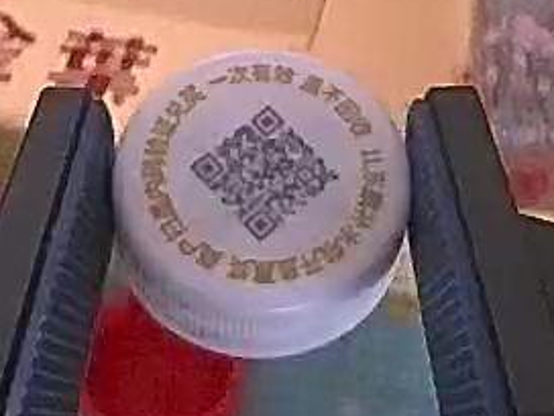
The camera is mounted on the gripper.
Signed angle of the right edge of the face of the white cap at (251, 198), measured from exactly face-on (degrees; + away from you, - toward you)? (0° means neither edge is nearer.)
-2
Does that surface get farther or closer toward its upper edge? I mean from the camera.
farther
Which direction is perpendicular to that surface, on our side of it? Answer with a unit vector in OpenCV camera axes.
[-0.02, -0.35, -0.94]
